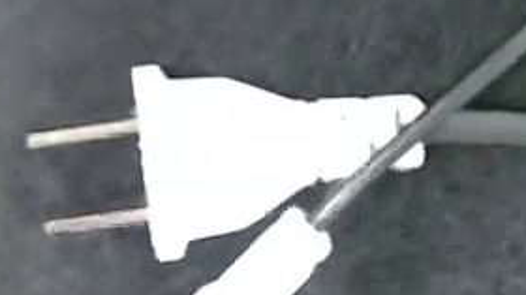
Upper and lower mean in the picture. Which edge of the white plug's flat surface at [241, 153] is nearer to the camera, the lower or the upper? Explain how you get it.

Normal (right, down, forward): x=0.06, y=0.31, z=-0.95
Result: the upper edge

